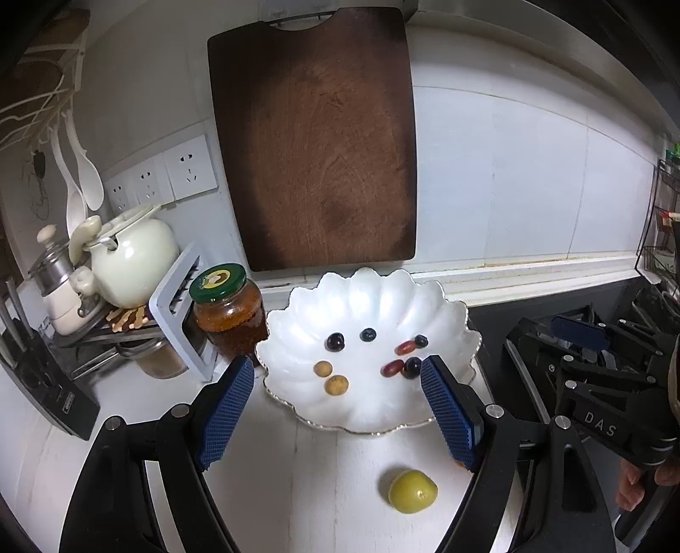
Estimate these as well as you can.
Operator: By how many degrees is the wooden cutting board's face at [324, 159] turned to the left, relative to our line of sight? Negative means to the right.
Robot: 3
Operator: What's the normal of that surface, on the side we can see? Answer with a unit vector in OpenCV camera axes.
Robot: x=0.00, y=0.53, z=-0.85
